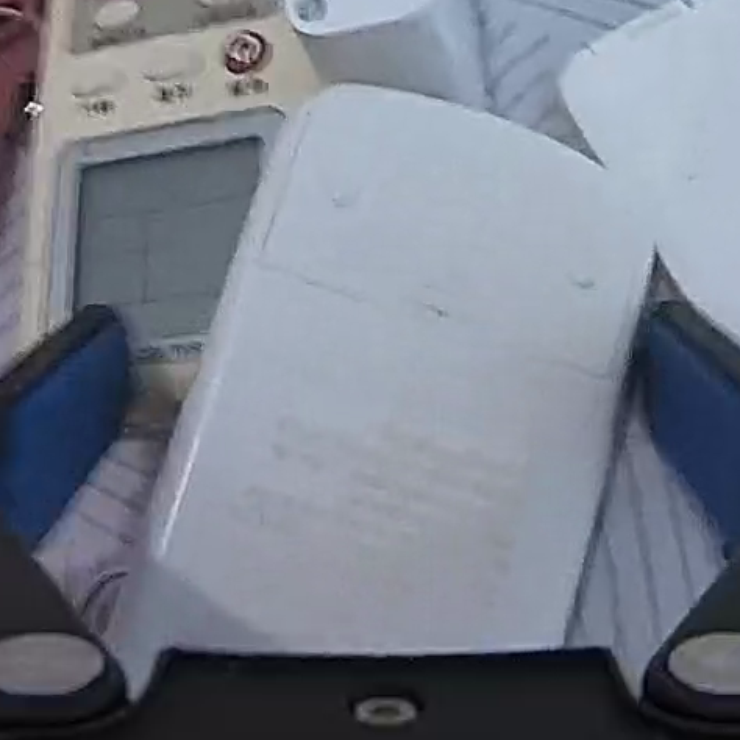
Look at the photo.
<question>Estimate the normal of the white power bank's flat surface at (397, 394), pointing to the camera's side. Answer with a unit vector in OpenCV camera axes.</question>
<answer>[0.11, -0.18, -0.98]</answer>
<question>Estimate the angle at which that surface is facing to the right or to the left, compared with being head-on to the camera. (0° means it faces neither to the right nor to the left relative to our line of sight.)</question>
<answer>to the right by 7°</answer>
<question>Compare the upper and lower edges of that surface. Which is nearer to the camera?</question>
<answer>the lower edge</answer>
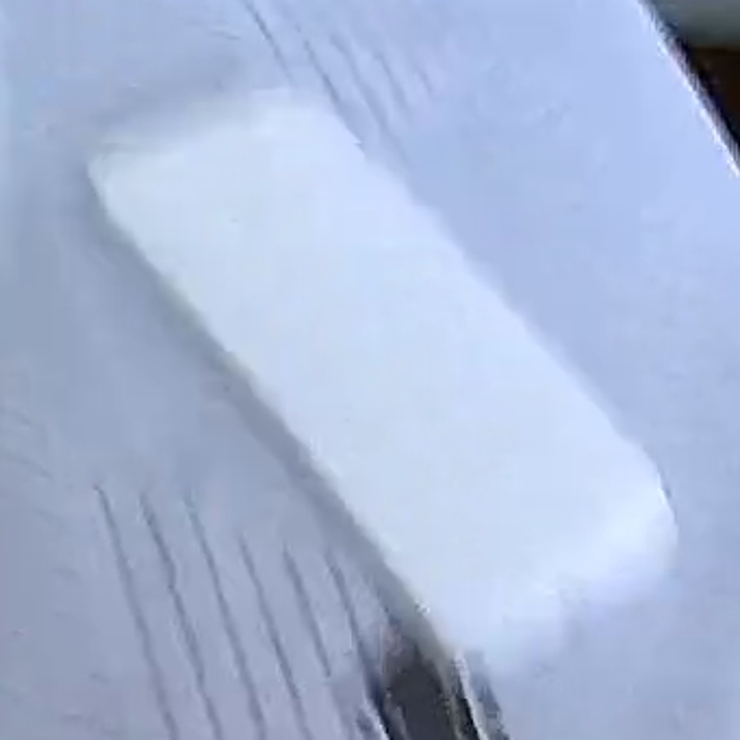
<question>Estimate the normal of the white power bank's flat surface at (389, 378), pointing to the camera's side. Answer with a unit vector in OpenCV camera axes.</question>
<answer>[0.12, -0.61, -0.78]</answer>
